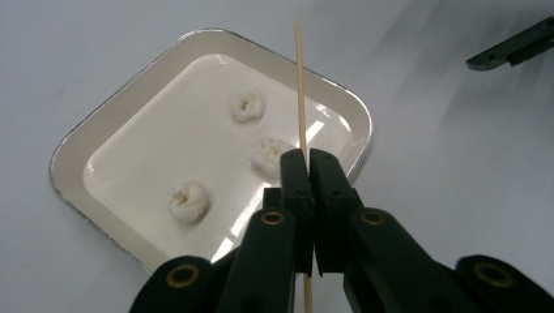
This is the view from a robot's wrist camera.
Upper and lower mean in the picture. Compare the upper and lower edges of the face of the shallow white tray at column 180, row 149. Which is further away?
upper
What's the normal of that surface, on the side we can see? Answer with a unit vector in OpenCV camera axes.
(0.00, -0.44, -0.90)
